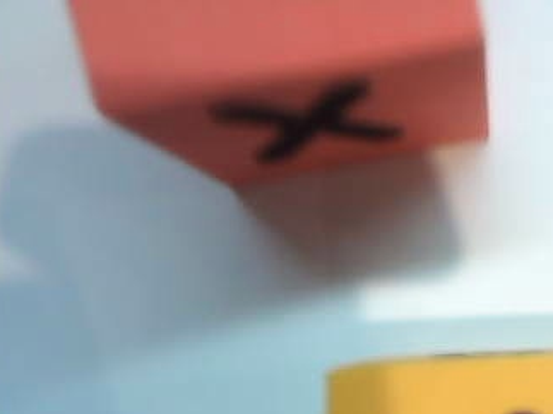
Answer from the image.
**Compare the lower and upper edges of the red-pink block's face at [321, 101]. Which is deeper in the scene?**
The lower edge.

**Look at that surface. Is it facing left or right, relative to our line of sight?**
Right.

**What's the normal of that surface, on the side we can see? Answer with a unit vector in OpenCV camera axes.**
(0.19, 0.96, -0.20)

